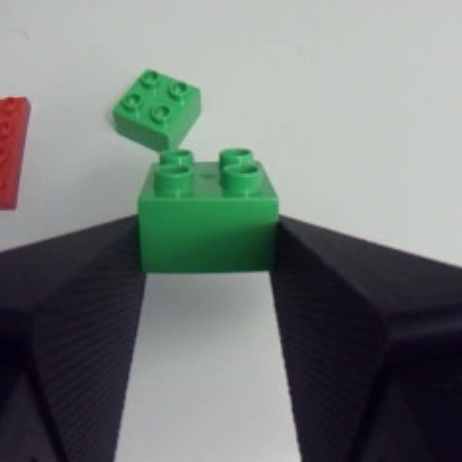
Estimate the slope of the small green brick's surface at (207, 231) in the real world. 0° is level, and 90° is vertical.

49°

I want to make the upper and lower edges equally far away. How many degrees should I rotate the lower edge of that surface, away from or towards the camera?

Turn it towards the camera by 26°

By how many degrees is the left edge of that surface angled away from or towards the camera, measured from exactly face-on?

Towards the camera by 1°

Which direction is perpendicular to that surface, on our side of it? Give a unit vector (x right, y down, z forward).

x=0.06, y=0.43, z=-0.90

